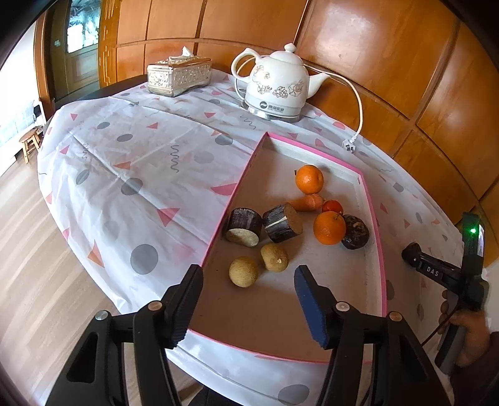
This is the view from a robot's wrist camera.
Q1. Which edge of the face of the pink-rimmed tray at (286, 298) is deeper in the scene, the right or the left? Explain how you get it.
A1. Normal (right, down, forward): (0.21, -0.64, -0.74)
Result: right

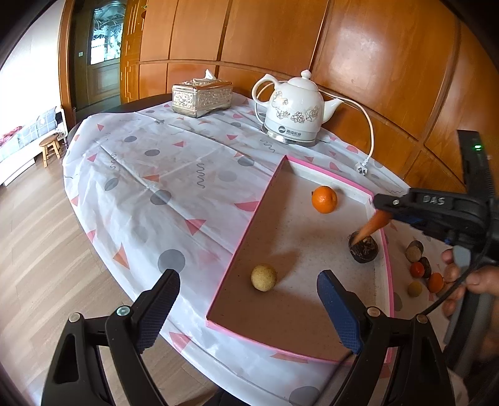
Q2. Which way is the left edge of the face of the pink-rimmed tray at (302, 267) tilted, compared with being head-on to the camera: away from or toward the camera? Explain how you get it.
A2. Normal (right, down, forward): (0.18, -0.72, -0.67)
Result: toward

